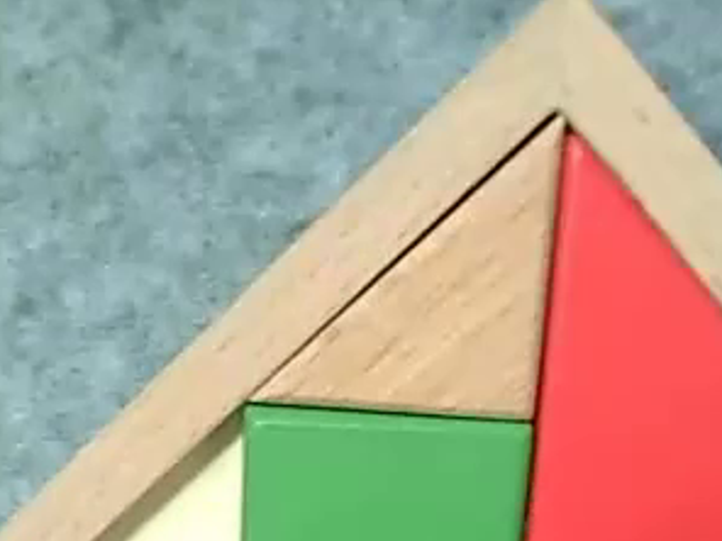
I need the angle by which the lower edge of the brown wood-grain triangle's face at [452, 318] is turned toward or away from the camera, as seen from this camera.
Away by 3°.
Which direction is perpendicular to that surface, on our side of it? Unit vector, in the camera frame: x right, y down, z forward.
[0.00, 0.00, -1.00]
